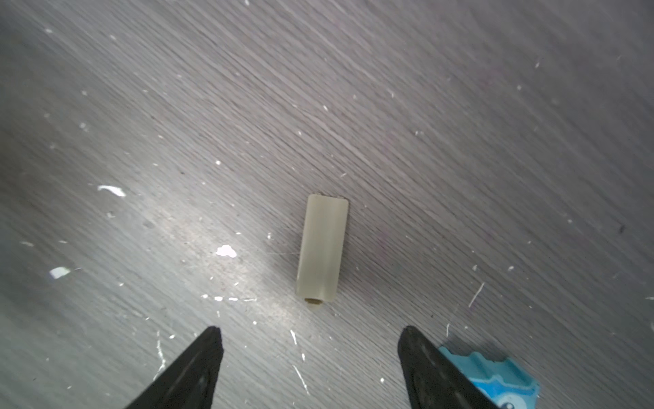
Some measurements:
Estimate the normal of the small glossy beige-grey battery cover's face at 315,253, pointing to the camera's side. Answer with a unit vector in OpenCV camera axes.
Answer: [-0.09, -0.06, -0.99]
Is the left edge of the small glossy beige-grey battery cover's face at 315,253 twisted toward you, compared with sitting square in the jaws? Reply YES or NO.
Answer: NO
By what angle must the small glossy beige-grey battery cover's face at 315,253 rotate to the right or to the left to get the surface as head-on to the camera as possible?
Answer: Turn it to the right by 8 deg
